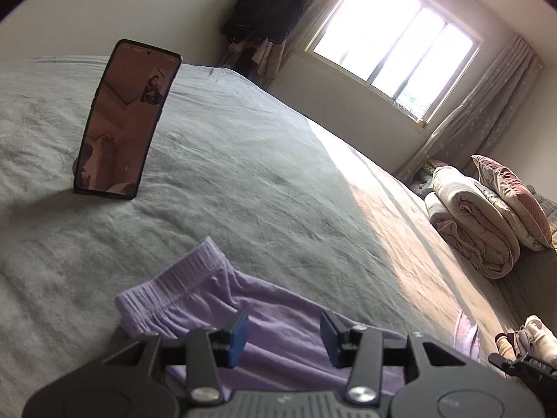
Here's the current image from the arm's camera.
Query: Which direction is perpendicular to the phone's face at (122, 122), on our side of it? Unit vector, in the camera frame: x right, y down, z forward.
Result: (0.53, 0.36, -0.77)
